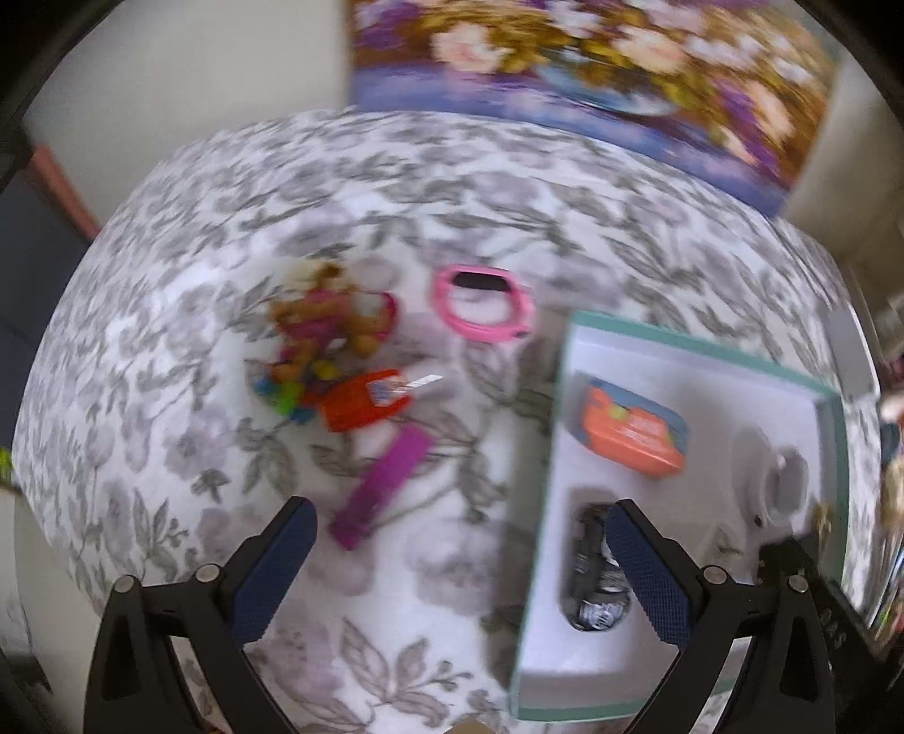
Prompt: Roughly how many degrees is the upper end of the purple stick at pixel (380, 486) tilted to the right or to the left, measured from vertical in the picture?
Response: right by 37 degrees

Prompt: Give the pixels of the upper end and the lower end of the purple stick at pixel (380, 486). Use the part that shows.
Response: (423, 429) and (337, 543)

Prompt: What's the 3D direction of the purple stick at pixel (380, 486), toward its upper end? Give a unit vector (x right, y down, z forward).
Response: [0.58, -0.74, 0.33]

